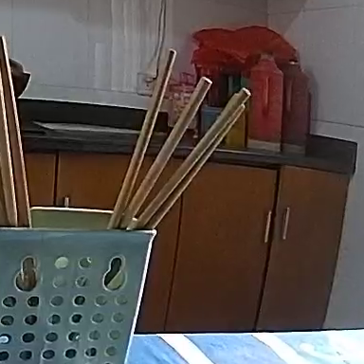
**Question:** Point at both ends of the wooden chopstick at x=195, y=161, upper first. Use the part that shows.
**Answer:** x=249, y=89 and x=139, y=231

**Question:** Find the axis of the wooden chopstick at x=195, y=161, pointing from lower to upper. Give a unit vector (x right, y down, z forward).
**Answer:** (0.63, -0.75, -0.18)

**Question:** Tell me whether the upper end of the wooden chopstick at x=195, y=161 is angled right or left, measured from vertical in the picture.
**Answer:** right

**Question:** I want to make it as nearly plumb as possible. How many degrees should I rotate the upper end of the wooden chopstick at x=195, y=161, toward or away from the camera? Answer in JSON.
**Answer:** {"turn": "away", "degrees": 6}

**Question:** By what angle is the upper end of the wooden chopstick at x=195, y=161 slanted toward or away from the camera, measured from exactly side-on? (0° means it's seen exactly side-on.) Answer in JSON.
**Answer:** {"direction": "toward", "degrees": 8}

